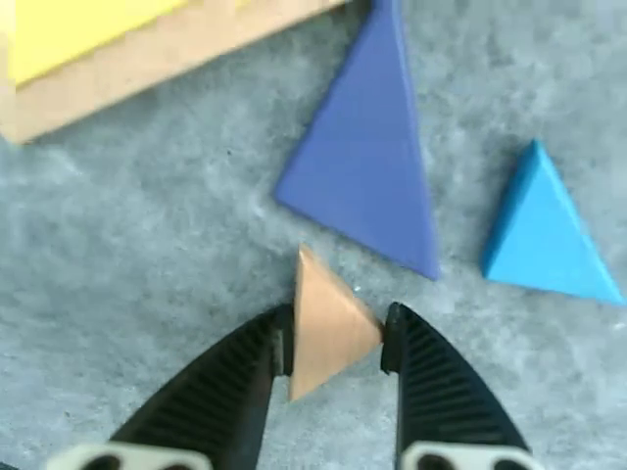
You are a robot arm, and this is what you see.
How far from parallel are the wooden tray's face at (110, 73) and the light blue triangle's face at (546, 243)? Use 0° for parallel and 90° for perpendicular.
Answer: 4°.
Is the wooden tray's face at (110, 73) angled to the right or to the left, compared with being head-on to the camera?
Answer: To the left.
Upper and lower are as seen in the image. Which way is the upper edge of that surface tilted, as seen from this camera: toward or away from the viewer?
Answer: Toward the viewer.
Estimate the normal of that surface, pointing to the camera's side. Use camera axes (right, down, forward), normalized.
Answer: (-0.09, 0.56, -0.82)
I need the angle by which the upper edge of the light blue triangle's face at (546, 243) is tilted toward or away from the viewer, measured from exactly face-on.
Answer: 32° toward the viewer.
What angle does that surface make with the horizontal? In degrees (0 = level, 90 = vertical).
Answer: 3°.
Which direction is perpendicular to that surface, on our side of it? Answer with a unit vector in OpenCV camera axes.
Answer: (-0.13, 0.50, -0.86)
